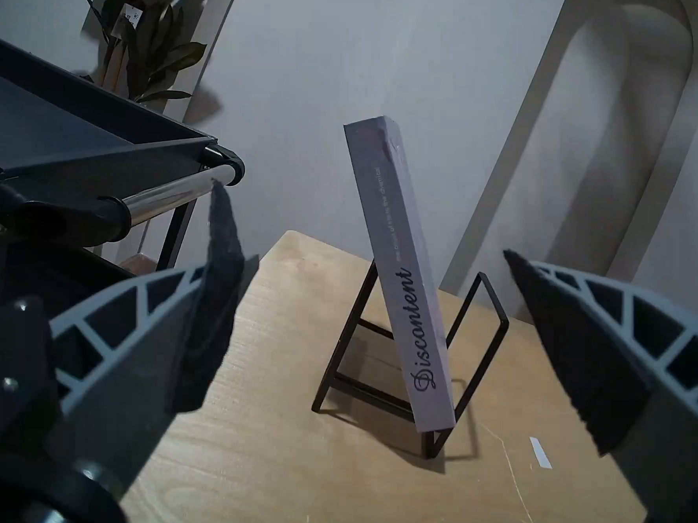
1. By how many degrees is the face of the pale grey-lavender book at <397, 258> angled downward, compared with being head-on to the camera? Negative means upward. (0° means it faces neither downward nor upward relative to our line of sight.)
19
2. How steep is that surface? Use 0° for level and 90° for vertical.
90 deg
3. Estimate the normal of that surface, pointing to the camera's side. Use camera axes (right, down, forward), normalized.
x=-0.16, y=0.32, z=-0.93
